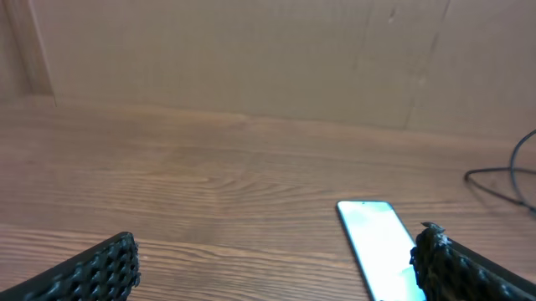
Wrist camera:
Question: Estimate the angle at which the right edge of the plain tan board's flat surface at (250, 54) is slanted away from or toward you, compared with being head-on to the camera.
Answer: Toward me by 5°

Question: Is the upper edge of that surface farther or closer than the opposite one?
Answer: Closer

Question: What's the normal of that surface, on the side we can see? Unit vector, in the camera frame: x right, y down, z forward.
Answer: [-0.03, 0.47, -0.88]

